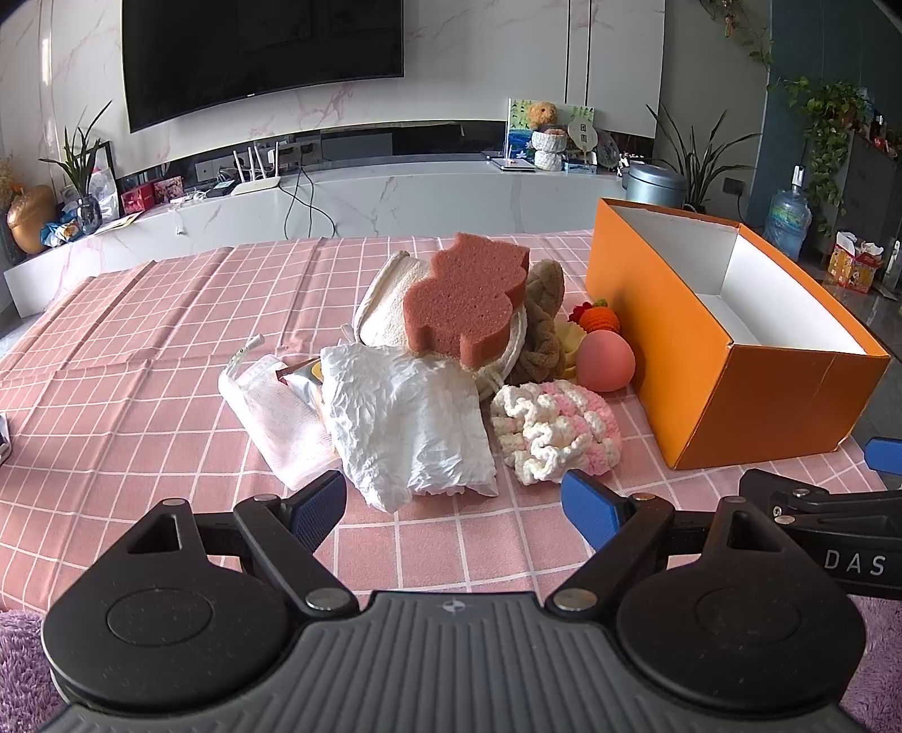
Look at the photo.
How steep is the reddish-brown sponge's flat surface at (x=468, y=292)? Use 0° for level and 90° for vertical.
14°
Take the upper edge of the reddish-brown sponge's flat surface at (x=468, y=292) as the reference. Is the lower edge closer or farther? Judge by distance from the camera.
Closer
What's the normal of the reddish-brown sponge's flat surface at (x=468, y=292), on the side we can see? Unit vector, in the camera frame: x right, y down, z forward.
x=-0.01, y=-0.62, z=-0.78
